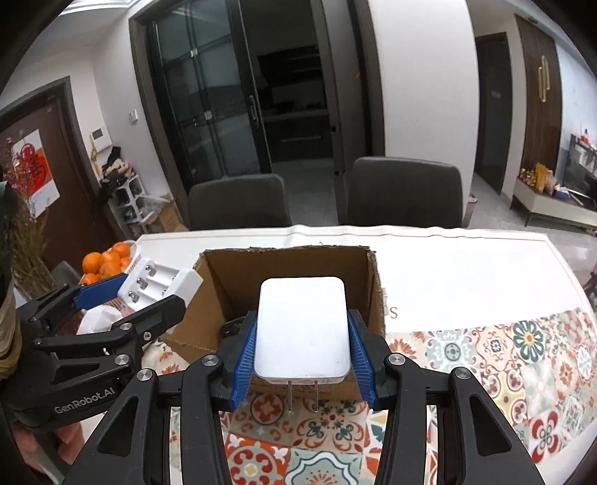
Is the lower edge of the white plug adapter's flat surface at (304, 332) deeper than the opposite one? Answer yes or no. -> No
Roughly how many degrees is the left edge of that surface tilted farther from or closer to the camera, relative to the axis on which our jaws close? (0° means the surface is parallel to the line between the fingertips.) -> 6° farther
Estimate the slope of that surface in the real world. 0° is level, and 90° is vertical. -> 13°
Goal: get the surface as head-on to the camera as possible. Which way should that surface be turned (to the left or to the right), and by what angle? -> Turn it 5° right
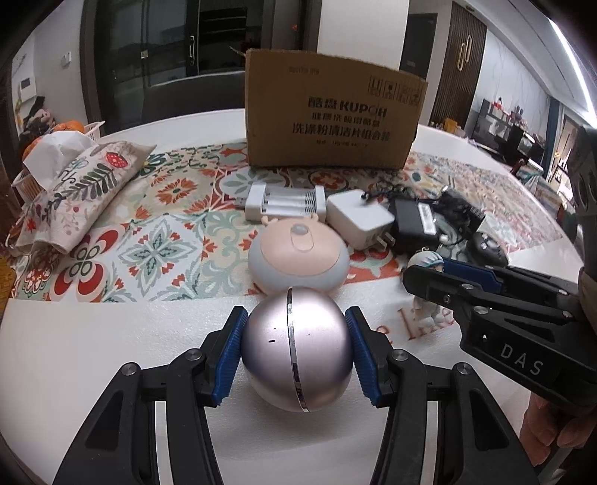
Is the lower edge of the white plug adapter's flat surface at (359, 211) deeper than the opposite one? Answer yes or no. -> No
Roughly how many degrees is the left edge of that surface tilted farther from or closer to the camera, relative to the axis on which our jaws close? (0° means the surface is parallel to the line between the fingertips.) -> 3° closer
